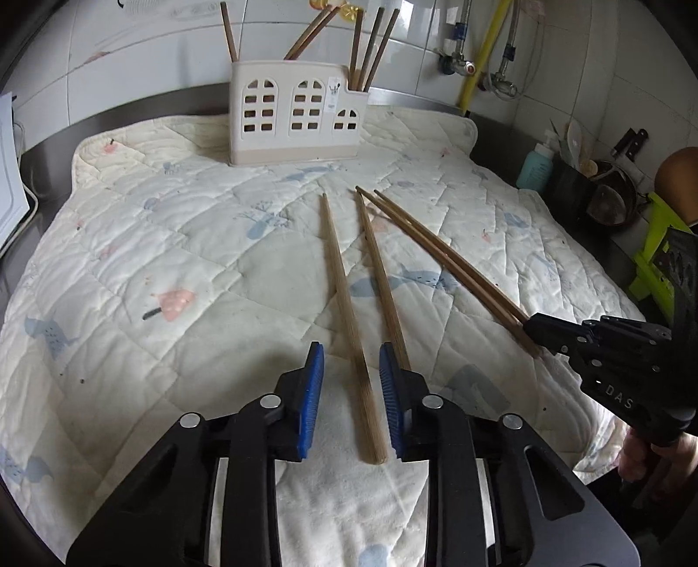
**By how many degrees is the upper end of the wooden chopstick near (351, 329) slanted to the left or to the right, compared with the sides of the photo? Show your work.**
Ends: upper (322, 193); lower (381, 463)
Result: 12 degrees left

